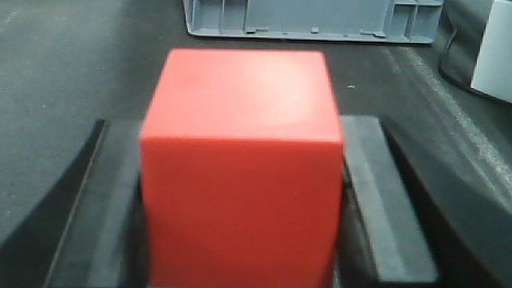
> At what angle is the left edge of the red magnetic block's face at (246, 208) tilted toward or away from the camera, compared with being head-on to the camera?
3° toward
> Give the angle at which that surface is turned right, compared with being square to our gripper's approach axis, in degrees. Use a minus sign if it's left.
1
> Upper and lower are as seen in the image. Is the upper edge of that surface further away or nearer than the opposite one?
nearer
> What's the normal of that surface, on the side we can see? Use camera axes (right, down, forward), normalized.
(0.06, 0.57, -0.82)
